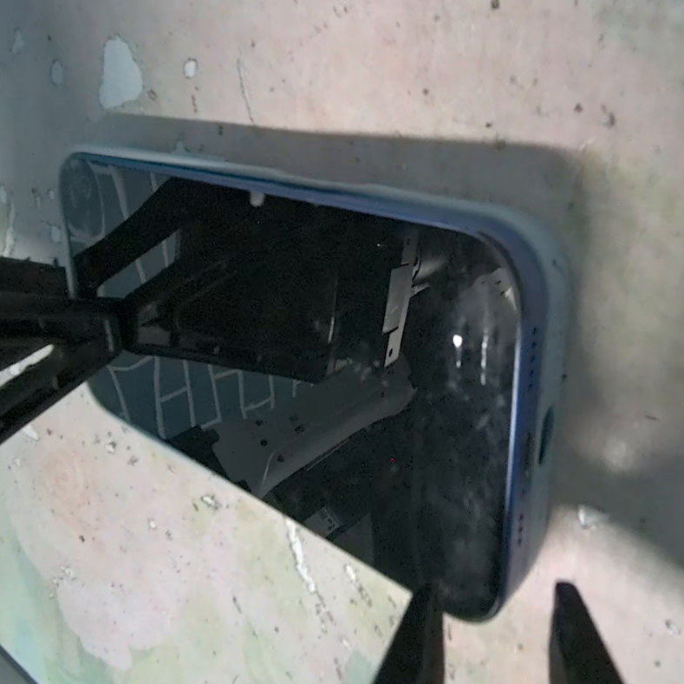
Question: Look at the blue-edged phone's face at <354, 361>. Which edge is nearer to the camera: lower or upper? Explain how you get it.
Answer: Normal (right, down, forward): (-0.64, 0.24, -0.73)
Result: Upper.

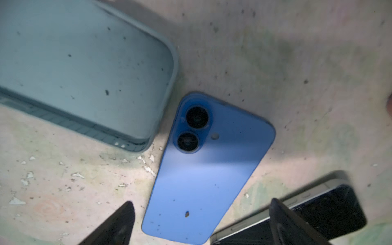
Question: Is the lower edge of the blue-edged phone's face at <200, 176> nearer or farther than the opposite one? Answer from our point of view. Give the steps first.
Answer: Normal (right, down, forward): (-0.02, 0.40, -0.92)
Result: Farther.

